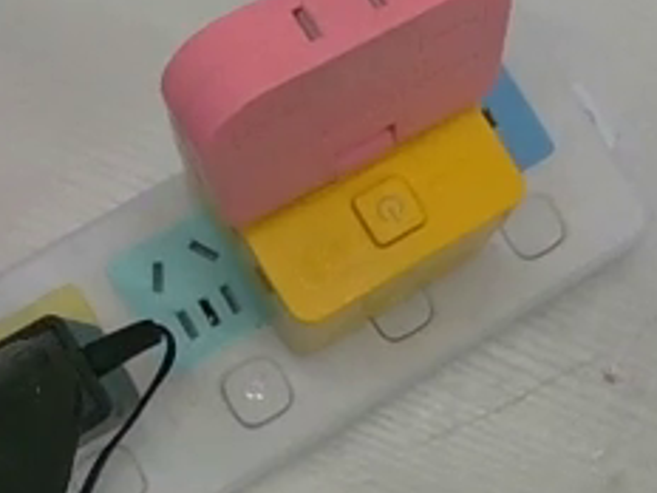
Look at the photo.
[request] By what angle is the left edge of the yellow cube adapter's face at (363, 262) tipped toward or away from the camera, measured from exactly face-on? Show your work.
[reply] Normal (right, down, forward): (0.10, -0.04, -0.99)
Result: Toward by 7°
